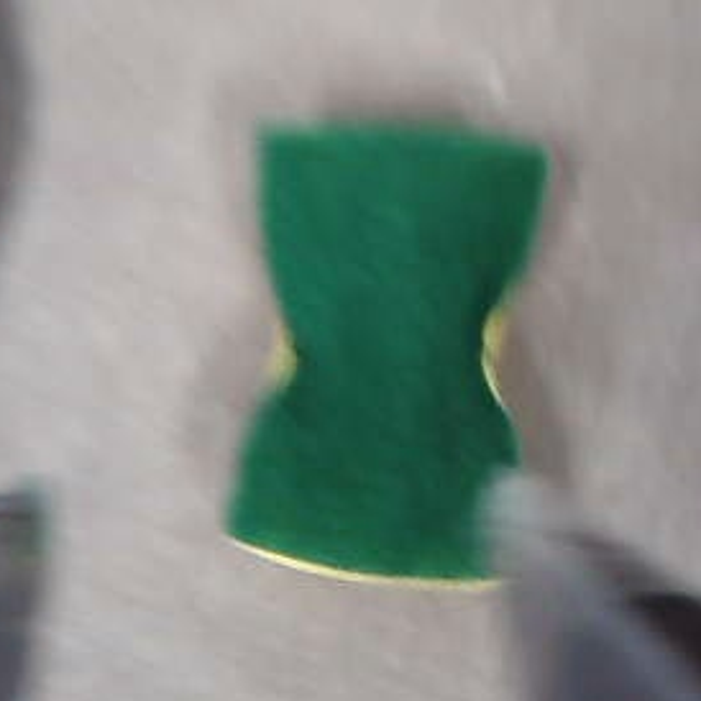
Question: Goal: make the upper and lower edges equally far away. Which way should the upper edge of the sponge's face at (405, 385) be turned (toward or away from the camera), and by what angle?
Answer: Turn it toward the camera by 1 degree.

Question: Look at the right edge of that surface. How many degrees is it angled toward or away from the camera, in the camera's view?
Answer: Toward by 5 degrees.

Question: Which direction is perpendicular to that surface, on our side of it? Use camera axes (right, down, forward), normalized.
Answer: (-0.14, -0.05, -0.99)

